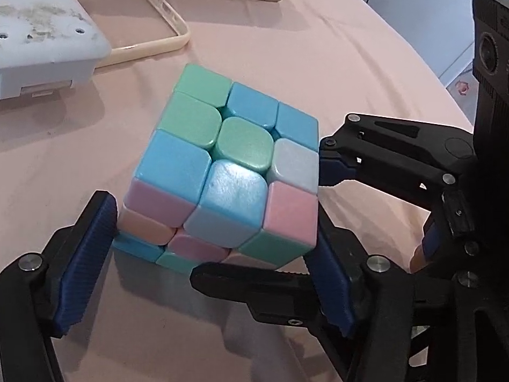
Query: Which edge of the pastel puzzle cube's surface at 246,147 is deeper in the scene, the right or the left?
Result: the right edge
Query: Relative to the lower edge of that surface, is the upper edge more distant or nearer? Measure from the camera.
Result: more distant
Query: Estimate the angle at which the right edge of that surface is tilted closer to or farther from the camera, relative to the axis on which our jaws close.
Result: farther from the camera by 15°
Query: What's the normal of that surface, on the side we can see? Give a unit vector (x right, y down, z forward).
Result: x=0.40, y=-0.48, z=-0.78
